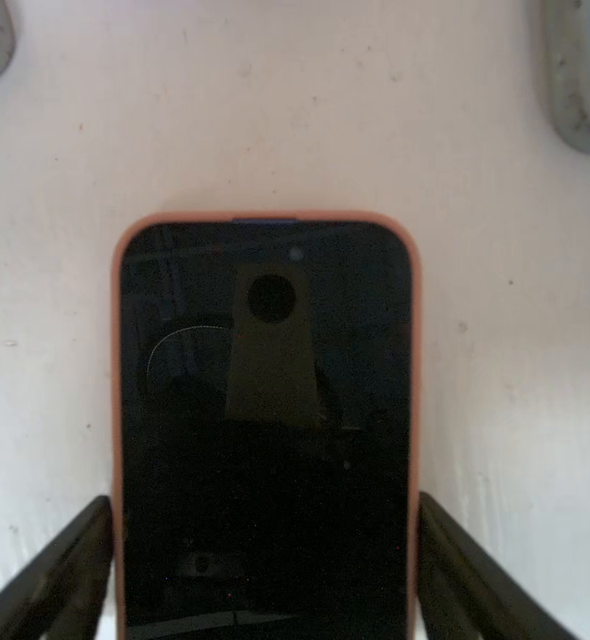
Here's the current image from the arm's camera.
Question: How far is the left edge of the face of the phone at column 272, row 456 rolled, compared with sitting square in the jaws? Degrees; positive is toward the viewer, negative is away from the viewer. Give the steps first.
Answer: Normal (right, down, forward): (0.09, 0.03, -1.00)
Line between the fingertips: (0.99, 0.00, 0.10)
Result: -1

